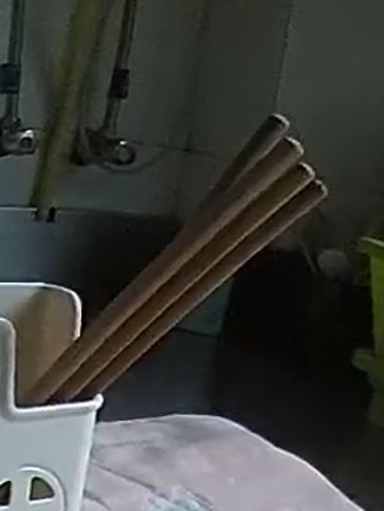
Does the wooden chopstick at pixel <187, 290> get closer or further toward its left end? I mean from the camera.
Further.
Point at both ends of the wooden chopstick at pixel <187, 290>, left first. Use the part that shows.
<62, 412> and <317, 176>
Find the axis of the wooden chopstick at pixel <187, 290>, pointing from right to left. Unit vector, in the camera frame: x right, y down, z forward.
x=-0.69, y=0.70, z=0.20
